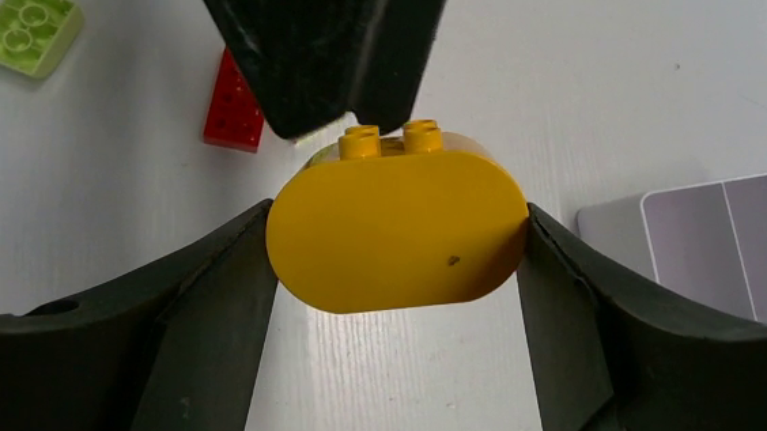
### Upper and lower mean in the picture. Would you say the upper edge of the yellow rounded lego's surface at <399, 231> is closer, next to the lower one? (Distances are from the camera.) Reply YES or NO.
YES

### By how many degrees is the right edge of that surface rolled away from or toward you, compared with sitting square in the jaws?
3° away from me

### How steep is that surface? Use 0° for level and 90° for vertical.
29°

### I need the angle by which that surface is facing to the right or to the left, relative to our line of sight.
0°

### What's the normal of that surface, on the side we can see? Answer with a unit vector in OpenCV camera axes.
[-0.02, 0.30, -0.95]

